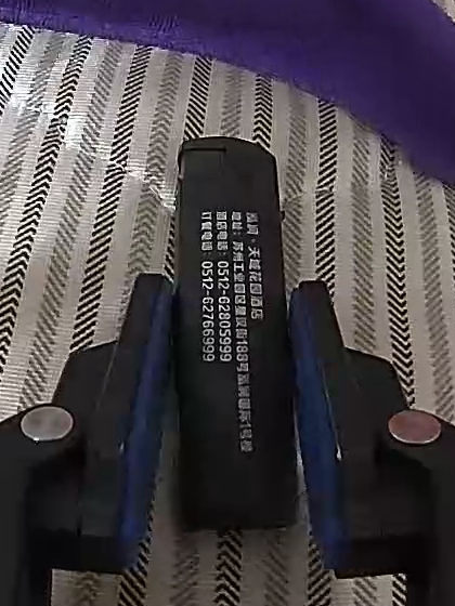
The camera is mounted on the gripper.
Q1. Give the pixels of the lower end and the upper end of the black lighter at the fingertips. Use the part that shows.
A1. <239, 528> and <228, 139>

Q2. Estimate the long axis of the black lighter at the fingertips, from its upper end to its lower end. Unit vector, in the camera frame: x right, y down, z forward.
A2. [0.02, 0.92, -0.38]

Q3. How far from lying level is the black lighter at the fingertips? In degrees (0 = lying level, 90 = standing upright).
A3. 3°

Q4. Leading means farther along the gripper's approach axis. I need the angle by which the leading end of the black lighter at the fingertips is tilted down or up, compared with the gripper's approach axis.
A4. 37° up

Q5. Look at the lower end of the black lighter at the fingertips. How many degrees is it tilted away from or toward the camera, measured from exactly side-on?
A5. 22° toward

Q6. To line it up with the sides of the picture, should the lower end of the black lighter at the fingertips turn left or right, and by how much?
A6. Turn it 2° left

